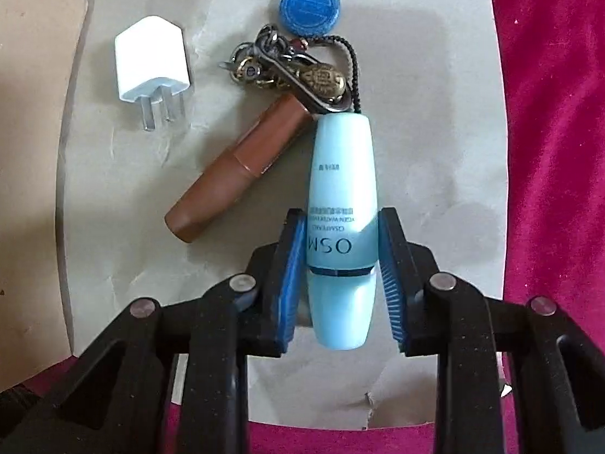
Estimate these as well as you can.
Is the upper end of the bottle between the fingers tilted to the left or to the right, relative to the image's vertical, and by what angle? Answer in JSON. {"direction": "none", "degrees": 0}
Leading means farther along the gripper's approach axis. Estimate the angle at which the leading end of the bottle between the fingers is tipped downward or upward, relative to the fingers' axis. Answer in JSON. {"direction": "up", "degrees": 64}
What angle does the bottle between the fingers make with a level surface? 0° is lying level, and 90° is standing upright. 5 degrees
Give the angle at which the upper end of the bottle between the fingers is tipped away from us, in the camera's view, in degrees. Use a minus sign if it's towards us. -7
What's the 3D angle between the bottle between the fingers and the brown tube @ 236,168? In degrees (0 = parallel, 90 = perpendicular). 44 degrees
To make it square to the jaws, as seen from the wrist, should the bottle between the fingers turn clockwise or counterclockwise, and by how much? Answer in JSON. {"turn": "none", "degrees": 0}
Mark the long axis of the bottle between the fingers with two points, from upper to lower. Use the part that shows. 344,112 and 343,349
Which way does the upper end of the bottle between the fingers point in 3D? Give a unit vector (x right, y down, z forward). (0.01, -1.00, -0.10)
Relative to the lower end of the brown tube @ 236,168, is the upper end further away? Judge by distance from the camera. no
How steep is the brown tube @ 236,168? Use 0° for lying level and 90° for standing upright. 4 degrees
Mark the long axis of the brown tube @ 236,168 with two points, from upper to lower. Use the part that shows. 301,103 and 174,234
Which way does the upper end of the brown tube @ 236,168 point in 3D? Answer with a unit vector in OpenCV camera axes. (0.70, -0.70, -0.14)
